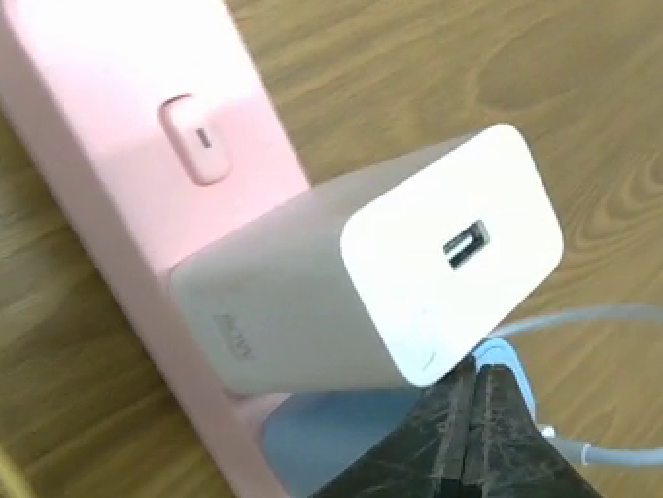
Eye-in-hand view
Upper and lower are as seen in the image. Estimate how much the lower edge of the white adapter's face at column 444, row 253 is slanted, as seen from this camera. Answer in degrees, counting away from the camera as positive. -6
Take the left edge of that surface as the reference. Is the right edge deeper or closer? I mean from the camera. Deeper.
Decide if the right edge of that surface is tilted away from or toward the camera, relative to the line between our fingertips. Away.
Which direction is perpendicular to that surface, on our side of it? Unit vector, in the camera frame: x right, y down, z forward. (0.57, -0.08, -0.82)
